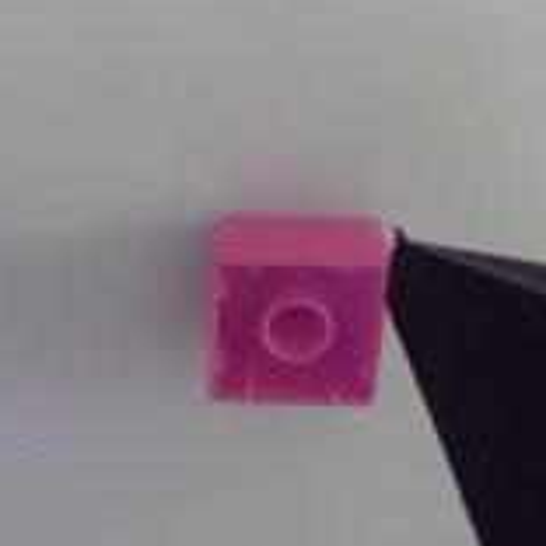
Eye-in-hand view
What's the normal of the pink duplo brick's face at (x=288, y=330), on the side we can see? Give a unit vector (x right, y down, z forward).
[-0.01, 0.48, -0.88]
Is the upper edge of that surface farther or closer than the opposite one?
closer
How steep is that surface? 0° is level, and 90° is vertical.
2 degrees
